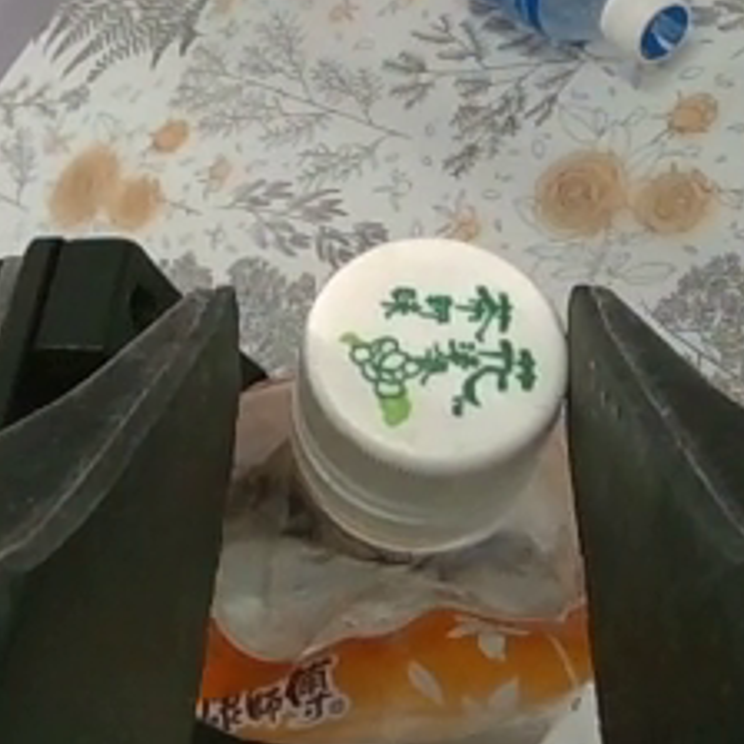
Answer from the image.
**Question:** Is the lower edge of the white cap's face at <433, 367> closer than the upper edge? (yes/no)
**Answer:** yes

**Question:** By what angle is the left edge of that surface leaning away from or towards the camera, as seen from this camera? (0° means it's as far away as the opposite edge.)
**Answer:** towards the camera by 5°

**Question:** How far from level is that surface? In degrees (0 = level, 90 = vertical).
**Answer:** 31°

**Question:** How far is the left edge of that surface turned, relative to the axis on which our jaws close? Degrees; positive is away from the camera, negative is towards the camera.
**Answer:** -4

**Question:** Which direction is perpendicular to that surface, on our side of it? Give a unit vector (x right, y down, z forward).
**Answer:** (0.04, -0.45, -0.89)

